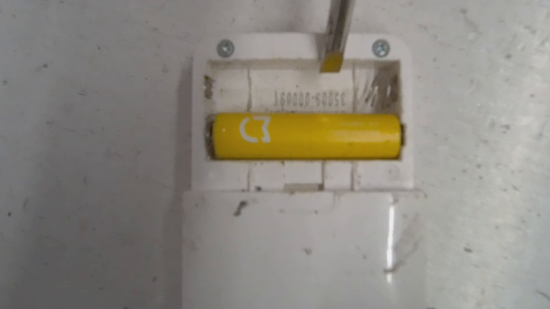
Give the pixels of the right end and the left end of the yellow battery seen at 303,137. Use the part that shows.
402,136 and 206,138

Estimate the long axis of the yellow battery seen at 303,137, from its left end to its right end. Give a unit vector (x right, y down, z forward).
x=1.00, y=-0.01, z=-0.08

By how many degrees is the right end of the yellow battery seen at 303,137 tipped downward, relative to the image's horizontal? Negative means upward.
-1

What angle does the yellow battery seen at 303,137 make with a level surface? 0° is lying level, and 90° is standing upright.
4°.

